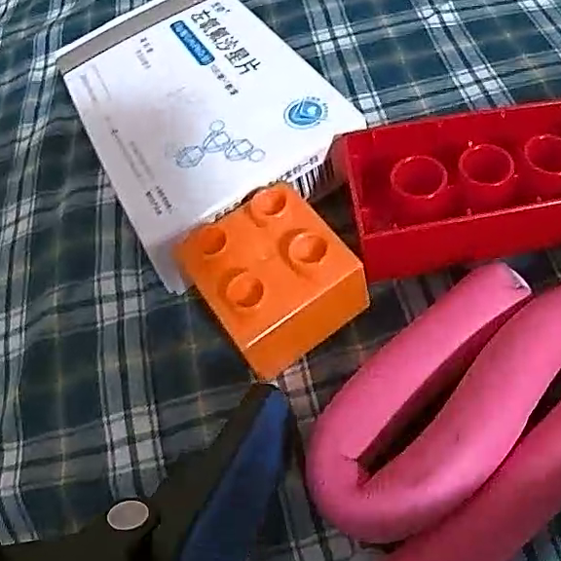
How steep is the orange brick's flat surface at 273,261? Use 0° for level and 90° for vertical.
3 degrees.
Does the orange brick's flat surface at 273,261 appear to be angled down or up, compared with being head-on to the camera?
Up.
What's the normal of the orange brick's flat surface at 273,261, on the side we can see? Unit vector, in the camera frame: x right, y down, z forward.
[-0.16, -0.47, -0.86]
